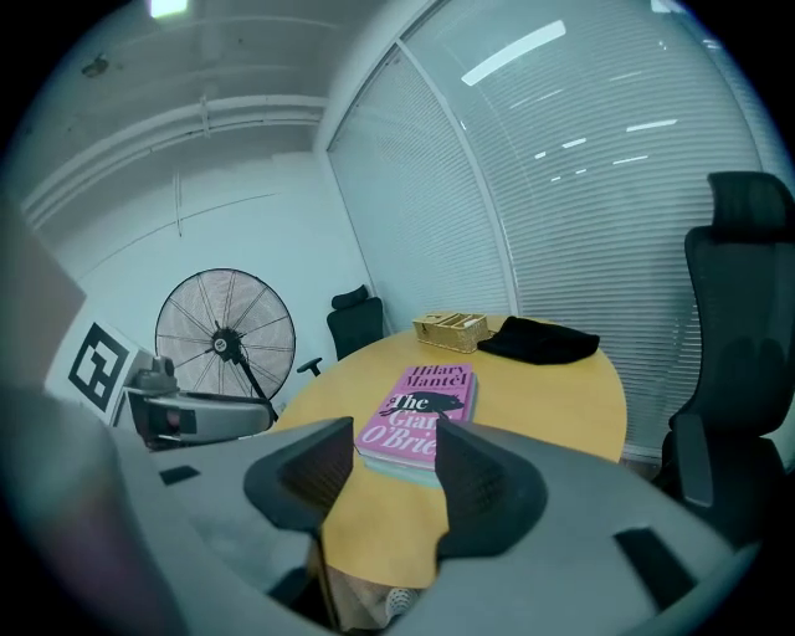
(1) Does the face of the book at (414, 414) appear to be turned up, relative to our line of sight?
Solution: yes
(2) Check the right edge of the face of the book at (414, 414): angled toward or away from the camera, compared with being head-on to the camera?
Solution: toward
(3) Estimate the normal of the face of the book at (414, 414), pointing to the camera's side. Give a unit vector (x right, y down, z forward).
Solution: [-0.31, -0.93, -0.21]
